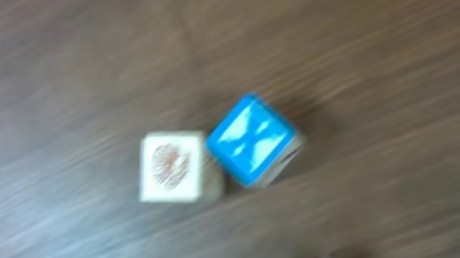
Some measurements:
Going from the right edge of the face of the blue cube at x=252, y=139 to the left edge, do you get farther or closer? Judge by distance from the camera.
farther
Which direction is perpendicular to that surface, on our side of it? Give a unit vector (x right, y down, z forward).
x=-0.33, y=-0.14, z=-0.93
